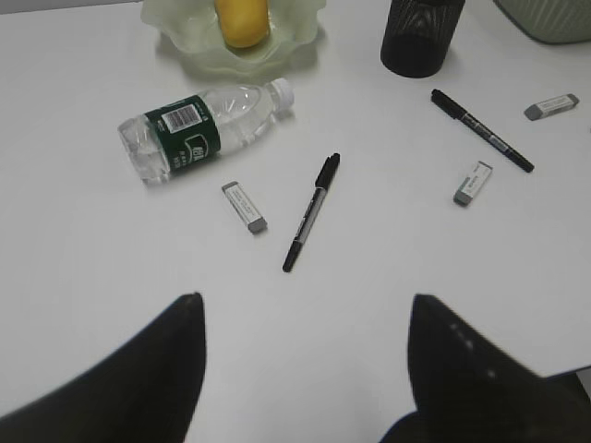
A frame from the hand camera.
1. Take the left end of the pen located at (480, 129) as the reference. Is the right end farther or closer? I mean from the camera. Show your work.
Ends: right (532, 169); left (431, 92)
Axis, left to right (right, down, forward): [0.60, 0.69, -0.41]
Result: closer
